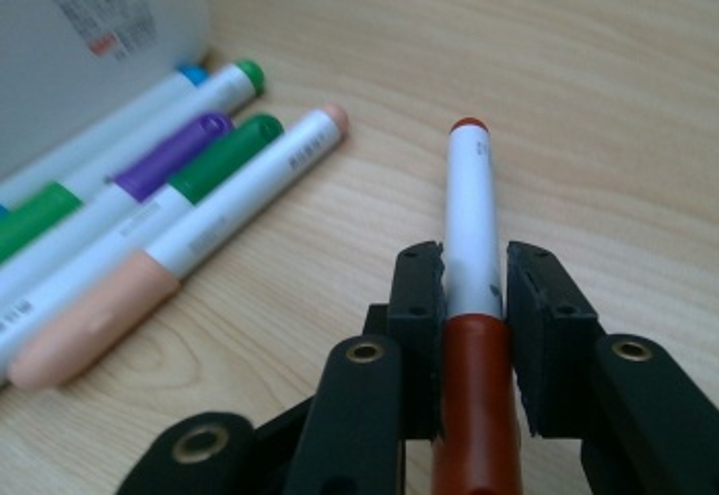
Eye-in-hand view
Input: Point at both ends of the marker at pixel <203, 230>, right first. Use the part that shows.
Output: <342, 110> and <21, 388>
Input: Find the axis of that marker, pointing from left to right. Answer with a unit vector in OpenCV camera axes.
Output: [0.64, -0.70, 0.32]
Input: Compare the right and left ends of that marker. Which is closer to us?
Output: Left.
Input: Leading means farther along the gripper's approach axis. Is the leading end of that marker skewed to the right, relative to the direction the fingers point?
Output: Yes.
